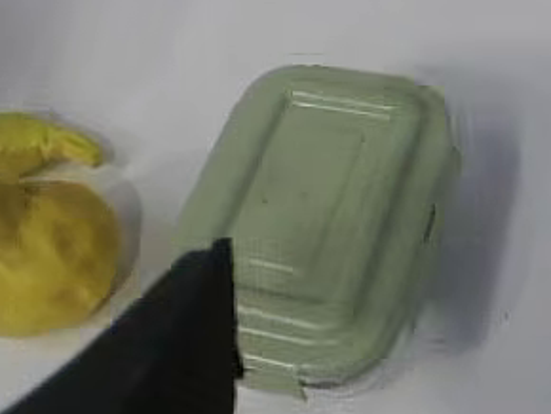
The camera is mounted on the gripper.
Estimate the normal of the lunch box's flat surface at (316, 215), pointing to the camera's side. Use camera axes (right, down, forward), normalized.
x=-0.22, y=-0.53, z=-0.82
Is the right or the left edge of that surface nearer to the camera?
Right.
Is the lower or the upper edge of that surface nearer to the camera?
Lower.
